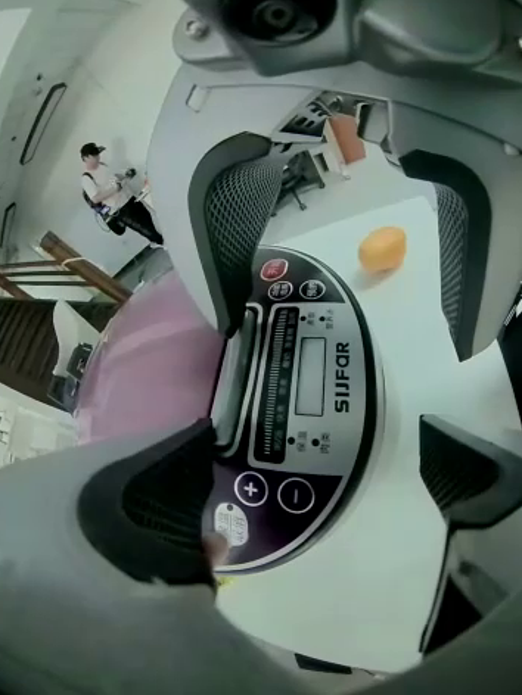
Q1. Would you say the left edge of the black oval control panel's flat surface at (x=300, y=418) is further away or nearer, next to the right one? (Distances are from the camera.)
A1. further away

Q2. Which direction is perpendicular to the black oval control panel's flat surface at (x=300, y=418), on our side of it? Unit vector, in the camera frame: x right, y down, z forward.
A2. (-0.31, -0.38, -0.88)

